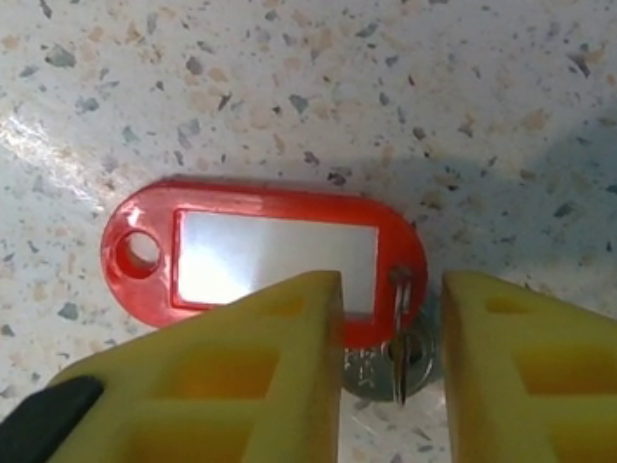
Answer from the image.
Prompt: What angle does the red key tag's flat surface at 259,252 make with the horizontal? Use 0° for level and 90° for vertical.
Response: 1 degree.

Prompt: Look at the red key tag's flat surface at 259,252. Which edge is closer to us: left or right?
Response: Right.

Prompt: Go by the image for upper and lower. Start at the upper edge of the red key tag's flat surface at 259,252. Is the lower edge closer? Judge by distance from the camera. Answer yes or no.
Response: No.

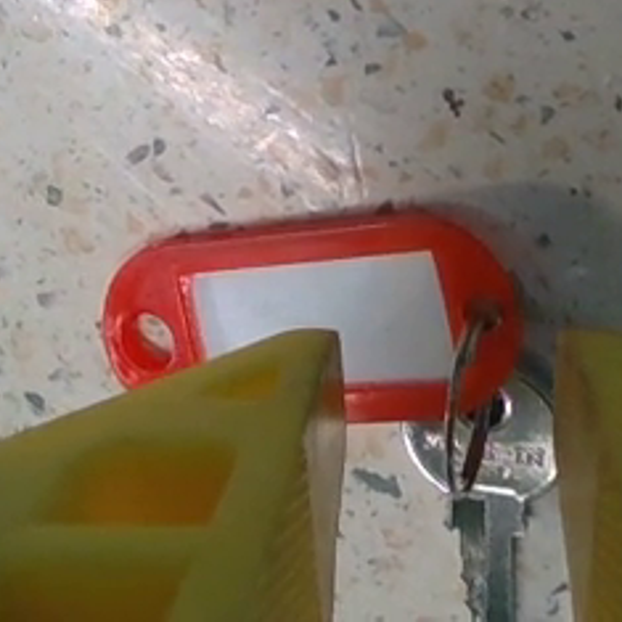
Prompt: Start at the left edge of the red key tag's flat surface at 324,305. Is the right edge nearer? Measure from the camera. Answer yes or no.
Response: Yes.

